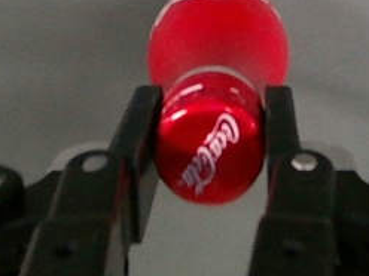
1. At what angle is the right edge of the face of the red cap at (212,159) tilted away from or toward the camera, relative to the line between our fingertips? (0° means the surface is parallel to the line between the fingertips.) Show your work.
Normal (right, down, forward): (-0.11, 0.42, -0.90)
Line between the fingertips: (0.99, 0.00, -0.11)
Result: 0°
